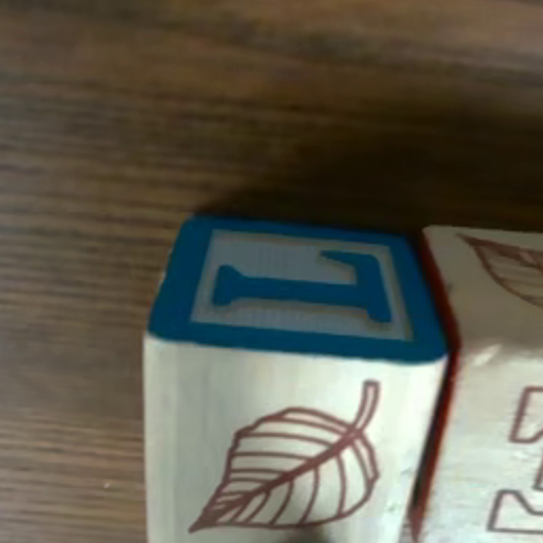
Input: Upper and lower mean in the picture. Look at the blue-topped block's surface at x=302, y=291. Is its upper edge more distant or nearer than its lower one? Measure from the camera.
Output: more distant
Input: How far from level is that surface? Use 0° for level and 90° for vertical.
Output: 88°
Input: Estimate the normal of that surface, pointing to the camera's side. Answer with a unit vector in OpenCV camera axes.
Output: [0.07, -0.88, -0.46]
